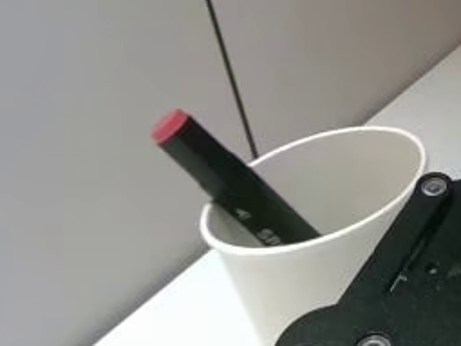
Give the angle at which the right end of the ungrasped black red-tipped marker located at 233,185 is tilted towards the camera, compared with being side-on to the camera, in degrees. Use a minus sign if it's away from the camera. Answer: -16
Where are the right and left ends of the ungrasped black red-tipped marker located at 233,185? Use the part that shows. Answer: 305,250 and 161,119
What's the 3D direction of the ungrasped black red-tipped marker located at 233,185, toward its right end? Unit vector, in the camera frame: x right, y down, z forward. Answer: (0.70, 0.67, 0.26)
